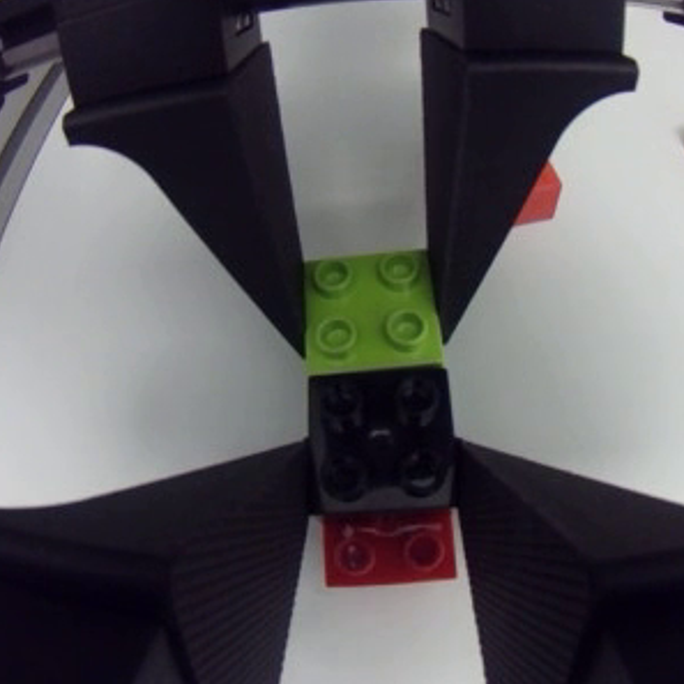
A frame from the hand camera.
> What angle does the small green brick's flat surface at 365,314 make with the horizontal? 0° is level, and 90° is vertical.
2°
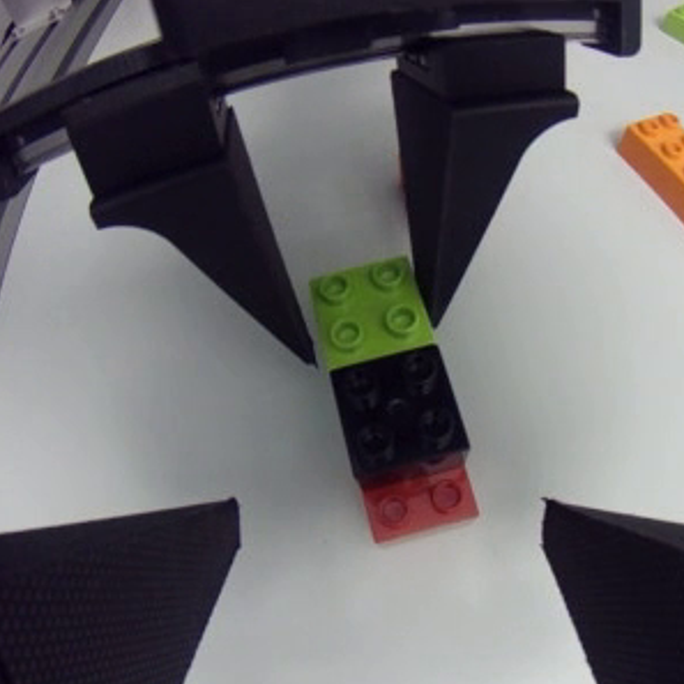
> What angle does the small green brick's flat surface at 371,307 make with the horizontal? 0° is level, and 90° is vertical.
2°
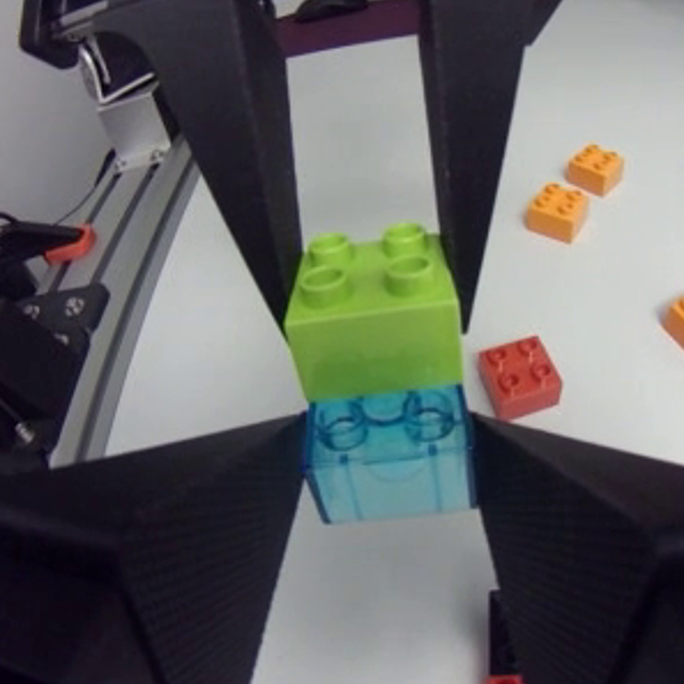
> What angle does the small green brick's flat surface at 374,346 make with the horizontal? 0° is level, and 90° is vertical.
71°
